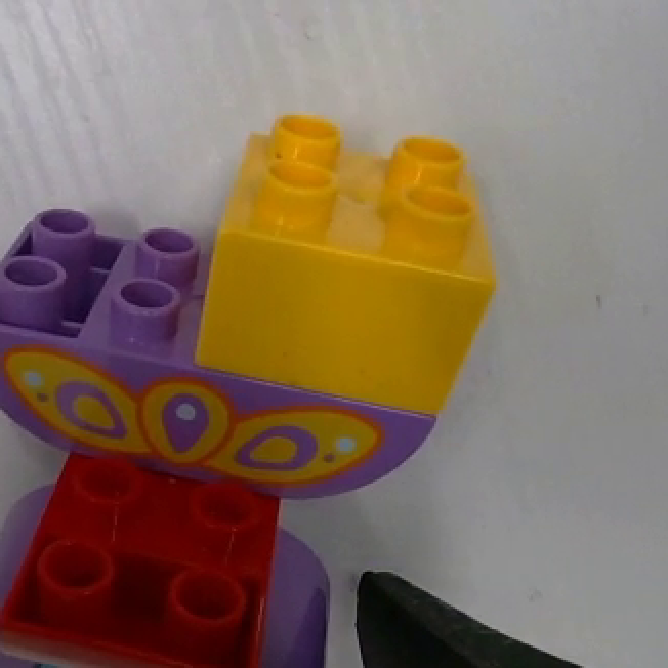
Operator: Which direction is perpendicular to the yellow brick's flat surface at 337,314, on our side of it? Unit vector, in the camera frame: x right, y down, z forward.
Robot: [0.00, 0.44, -0.90]
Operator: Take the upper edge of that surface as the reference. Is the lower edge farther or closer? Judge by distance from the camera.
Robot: Farther
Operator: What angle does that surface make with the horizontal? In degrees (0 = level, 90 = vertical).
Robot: 12 degrees
